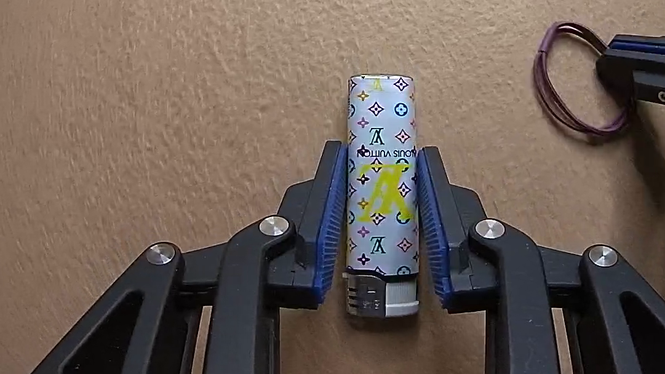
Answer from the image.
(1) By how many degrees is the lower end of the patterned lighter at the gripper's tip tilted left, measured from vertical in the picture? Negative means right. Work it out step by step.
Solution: Ends: lower (383, 318); upper (382, 74)
Result: 0
